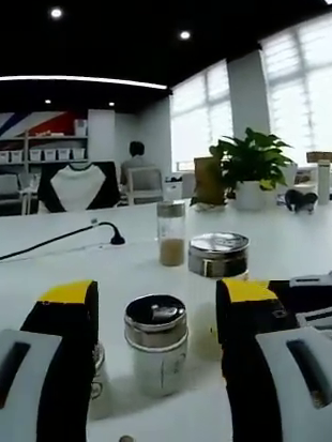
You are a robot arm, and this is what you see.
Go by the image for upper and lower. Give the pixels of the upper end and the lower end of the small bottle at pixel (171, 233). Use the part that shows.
(171, 200) and (172, 266)
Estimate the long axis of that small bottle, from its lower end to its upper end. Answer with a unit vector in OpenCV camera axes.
x=-0.03, y=-0.97, z=-0.23
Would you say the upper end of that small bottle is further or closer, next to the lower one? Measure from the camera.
Closer.
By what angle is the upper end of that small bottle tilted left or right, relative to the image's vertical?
2° left.
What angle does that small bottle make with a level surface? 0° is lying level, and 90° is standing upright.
89°.
